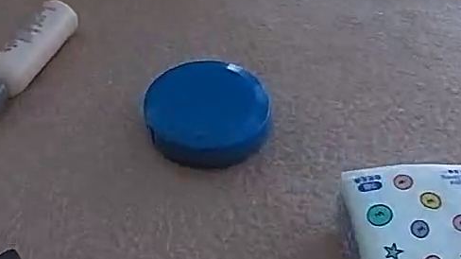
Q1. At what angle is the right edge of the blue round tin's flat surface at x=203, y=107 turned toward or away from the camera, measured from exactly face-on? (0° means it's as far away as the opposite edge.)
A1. 4° toward the camera.

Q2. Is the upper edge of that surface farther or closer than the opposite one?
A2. Farther.

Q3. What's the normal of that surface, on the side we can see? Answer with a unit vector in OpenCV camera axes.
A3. [0.00, -0.65, -0.76]

